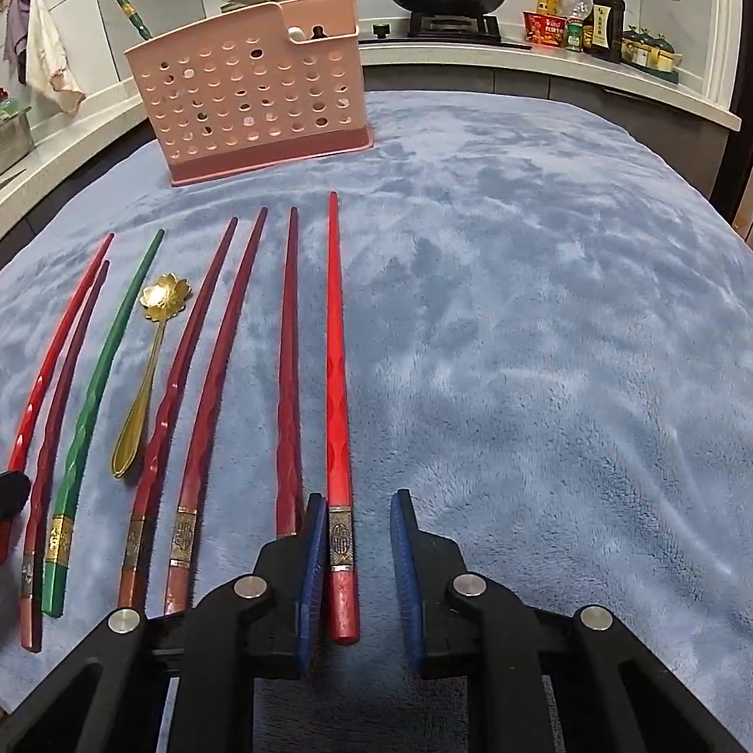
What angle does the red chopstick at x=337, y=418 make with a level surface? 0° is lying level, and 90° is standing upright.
0°
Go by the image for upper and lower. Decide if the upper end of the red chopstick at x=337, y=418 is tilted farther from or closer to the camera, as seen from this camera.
farther
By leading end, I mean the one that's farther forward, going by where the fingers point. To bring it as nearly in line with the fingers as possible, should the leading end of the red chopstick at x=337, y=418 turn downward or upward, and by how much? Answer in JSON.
{"turn": "down", "degrees": 39}
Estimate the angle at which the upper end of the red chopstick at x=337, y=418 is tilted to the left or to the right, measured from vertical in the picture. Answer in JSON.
{"direction": "left", "degrees": 2}
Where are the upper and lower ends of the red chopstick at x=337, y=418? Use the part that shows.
x=333, y=192 and x=345, y=644
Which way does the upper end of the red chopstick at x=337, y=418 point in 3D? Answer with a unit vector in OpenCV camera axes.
(-0.08, -0.77, 0.64)
